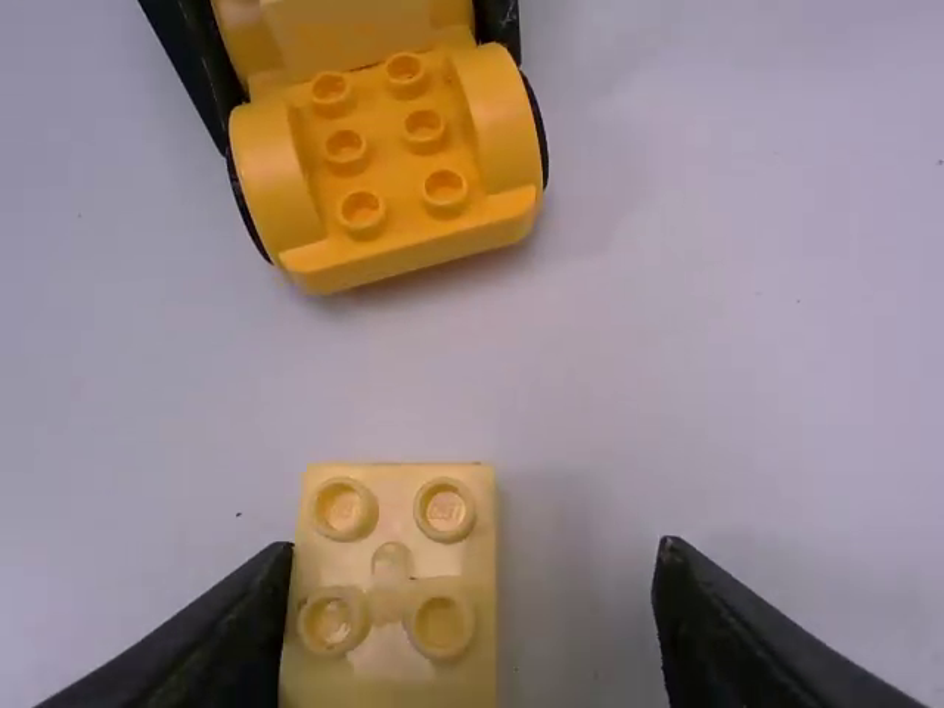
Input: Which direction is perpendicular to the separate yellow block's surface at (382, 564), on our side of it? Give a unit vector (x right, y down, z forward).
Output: (-0.05, -0.38, -0.92)
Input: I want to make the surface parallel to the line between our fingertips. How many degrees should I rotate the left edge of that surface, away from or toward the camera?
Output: turn it toward the camera by 2°
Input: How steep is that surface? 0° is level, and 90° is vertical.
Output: 0°
